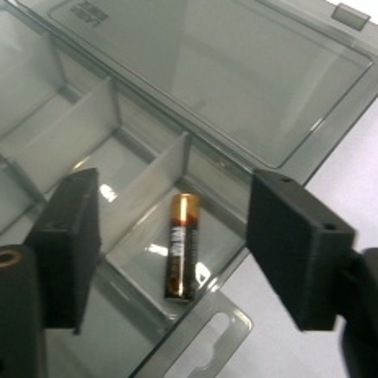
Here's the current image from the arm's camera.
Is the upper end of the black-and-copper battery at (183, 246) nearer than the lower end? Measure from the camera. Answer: no
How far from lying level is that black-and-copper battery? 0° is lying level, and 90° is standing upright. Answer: 2°
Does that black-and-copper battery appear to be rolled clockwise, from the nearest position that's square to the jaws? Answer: yes
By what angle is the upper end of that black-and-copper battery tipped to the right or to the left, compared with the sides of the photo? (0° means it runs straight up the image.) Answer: right by 4°
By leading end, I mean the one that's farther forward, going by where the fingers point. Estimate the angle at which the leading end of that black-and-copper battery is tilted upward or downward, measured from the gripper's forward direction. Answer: up by 46°
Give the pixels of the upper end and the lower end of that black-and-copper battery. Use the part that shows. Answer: (187, 194) and (179, 300)
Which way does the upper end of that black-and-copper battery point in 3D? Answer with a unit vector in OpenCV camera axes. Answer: [0.06, -0.90, 0.44]
